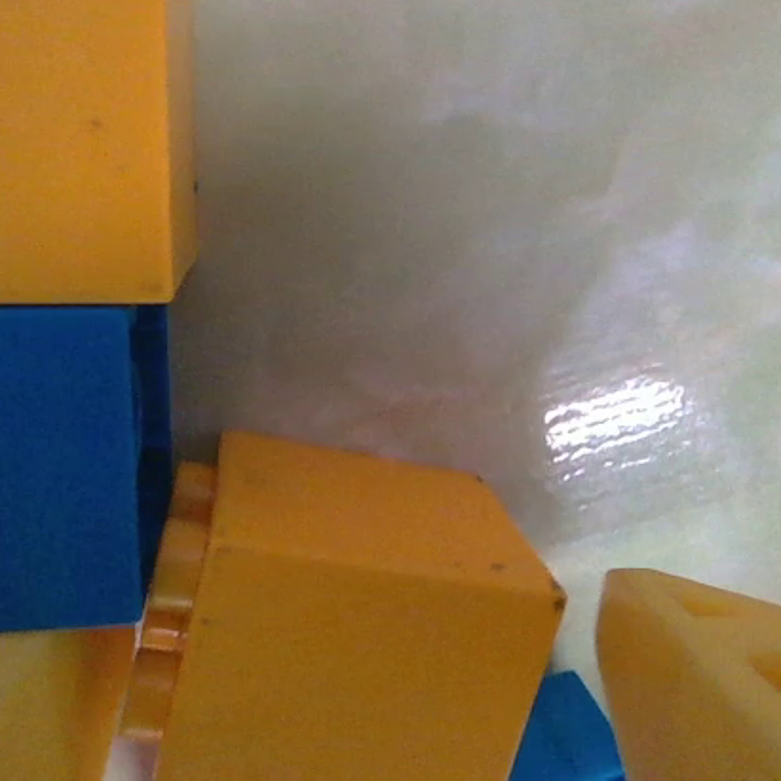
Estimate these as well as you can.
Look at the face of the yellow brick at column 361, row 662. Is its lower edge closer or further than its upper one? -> Further.
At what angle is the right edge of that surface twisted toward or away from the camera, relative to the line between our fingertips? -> 8 deg away from the camera.
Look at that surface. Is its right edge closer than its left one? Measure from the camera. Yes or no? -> No.
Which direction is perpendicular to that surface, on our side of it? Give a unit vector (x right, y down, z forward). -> (0.17, 0.27, -0.95)
